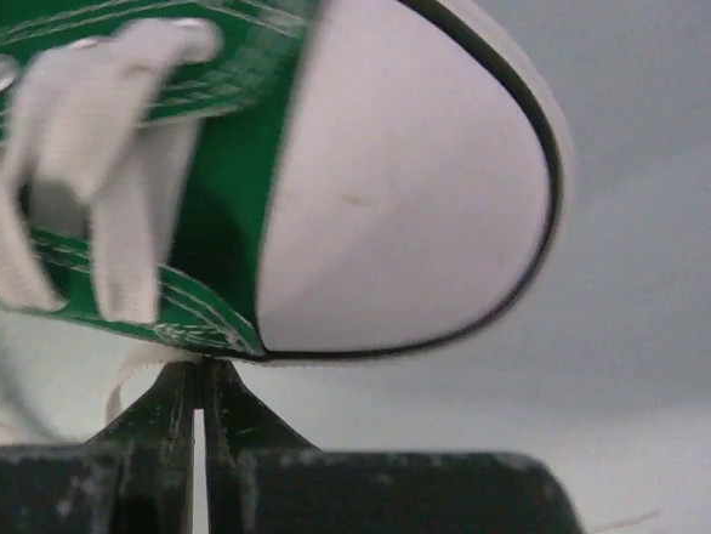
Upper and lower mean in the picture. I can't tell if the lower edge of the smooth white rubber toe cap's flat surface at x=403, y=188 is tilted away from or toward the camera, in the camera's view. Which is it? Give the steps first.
Normal (right, down, forward): (0.19, 0.36, -0.91)
Result: Away
